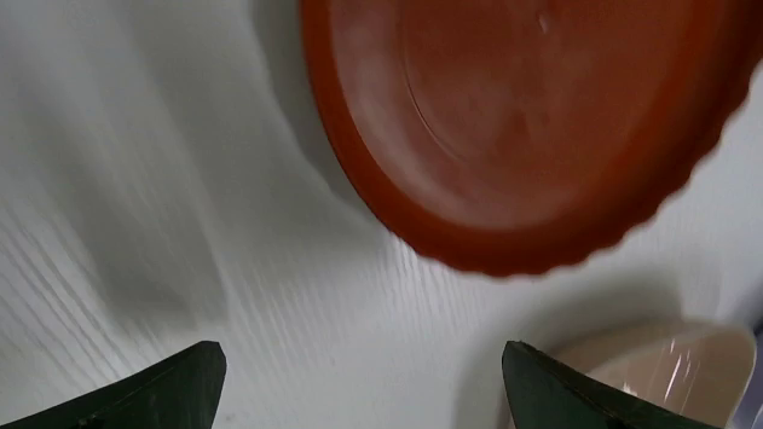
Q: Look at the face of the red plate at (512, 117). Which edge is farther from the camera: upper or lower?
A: lower
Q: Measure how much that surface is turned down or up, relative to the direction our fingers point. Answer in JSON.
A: {"direction": "up", "degrees": 23}
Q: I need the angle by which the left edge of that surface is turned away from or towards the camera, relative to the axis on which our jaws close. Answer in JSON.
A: {"direction": "towards", "degrees": 21}
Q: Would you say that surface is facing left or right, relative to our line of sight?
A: right
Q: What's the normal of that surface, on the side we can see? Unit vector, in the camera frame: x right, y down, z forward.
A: x=0.36, y=0.29, z=-0.89
